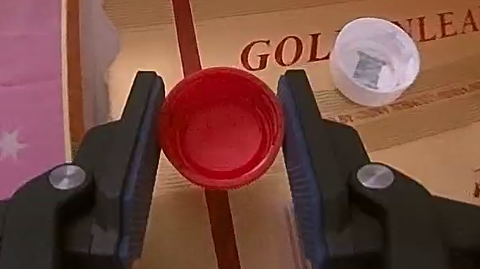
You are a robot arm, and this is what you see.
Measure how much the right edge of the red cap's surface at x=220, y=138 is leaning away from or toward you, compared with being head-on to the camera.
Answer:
6 deg away from me.
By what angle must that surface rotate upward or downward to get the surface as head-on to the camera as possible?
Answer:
Turn it 6 deg downward.
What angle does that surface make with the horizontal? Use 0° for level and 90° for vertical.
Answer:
10 deg.
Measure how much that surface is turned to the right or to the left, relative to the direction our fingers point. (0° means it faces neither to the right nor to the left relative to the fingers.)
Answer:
8 deg to the right.
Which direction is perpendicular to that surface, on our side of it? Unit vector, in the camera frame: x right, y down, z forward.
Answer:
(0.15, -0.11, -0.98)
